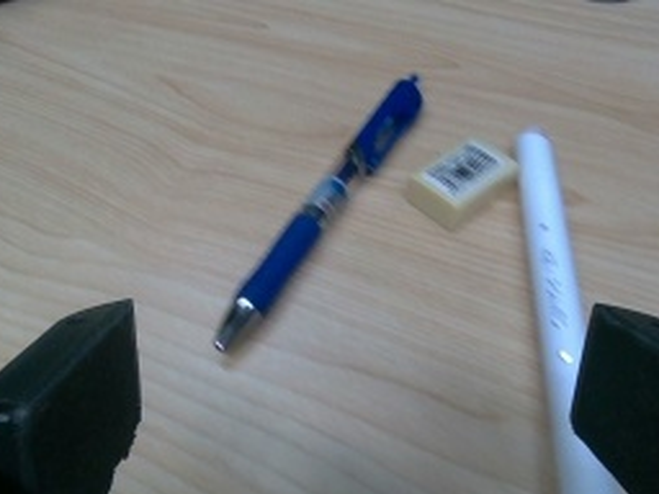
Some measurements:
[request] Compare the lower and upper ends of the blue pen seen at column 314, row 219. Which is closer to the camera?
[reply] lower
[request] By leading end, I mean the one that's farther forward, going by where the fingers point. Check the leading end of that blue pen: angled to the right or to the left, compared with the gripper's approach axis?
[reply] right
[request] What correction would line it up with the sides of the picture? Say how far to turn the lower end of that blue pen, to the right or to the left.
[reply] turn it 37° right
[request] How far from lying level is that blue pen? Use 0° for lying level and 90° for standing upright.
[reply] 0°
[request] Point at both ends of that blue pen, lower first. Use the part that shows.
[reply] column 216, row 348 and column 420, row 79
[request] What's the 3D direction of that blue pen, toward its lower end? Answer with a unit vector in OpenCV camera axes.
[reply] (-0.48, 0.67, -0.57)
